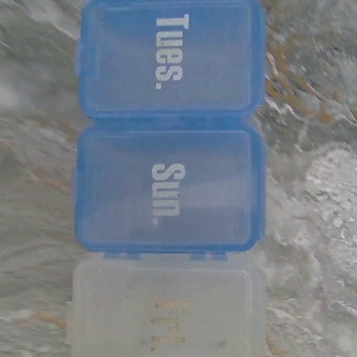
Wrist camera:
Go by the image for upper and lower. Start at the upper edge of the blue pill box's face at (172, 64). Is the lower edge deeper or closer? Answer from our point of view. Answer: Closer
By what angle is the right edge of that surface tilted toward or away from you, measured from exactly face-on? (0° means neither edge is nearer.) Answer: Toward me by 14 deg
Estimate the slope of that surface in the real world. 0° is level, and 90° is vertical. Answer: 19 deg
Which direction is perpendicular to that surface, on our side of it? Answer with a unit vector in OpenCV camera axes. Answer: [-0.20, -0.21, -0.96]
